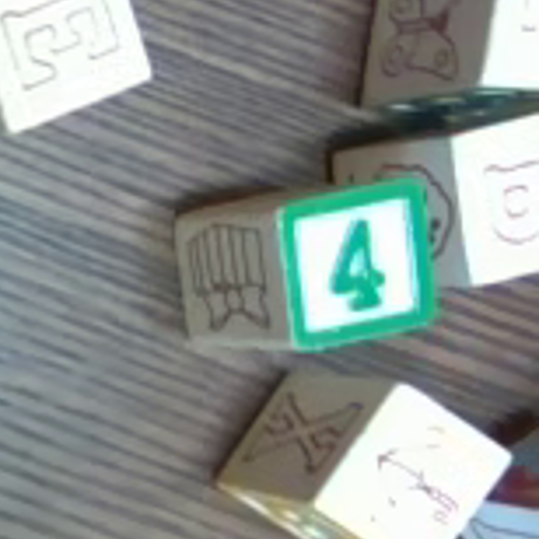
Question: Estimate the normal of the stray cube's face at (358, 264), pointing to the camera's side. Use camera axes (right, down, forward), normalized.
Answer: (0.60, 0.03, -0.80)

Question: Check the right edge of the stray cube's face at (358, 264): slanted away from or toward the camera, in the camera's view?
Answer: away from the camera

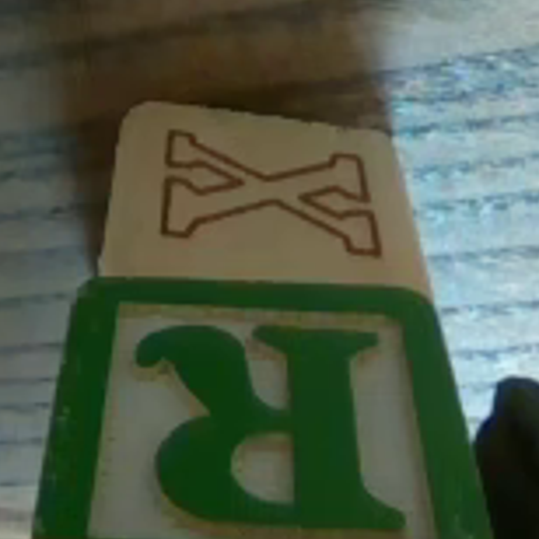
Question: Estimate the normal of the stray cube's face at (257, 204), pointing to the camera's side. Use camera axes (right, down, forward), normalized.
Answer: (0.12, -0.81, -0.58)

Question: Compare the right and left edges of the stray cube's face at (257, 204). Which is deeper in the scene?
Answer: the right edge

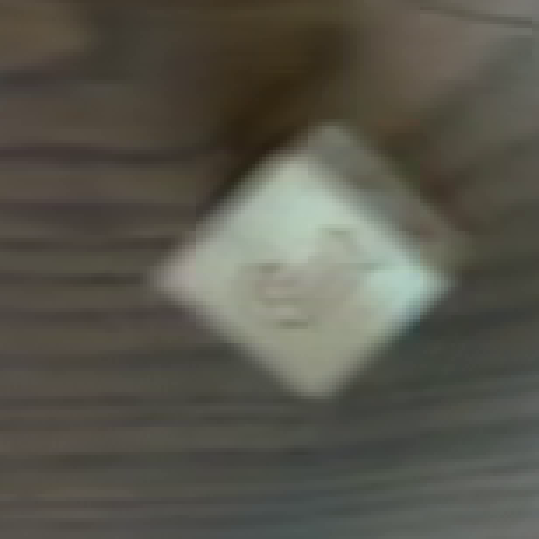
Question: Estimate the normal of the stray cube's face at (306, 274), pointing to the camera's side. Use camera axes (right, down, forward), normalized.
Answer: (-0.26, 0.31, -0.92)

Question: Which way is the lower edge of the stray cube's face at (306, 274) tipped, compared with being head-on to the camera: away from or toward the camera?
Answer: away from the camera

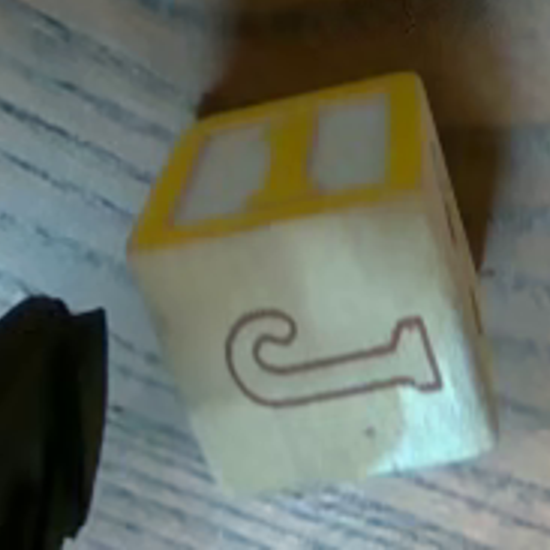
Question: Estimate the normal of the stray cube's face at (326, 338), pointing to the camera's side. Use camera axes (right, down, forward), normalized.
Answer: (-0.14, 0.50, -0.85)

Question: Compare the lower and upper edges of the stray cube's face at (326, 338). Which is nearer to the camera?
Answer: the upper edge

